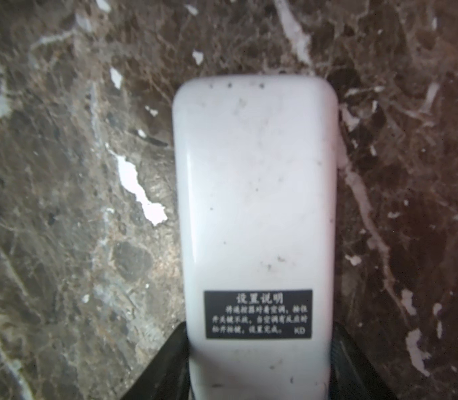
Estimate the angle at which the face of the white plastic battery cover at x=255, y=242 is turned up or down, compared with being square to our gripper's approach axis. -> 20° up
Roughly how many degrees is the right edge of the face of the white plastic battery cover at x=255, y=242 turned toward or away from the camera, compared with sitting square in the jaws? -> 1° toward
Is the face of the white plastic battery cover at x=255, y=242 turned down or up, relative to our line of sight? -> down
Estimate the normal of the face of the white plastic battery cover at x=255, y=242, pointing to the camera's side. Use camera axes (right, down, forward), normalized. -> [-0.14, 0.09, -0.99]
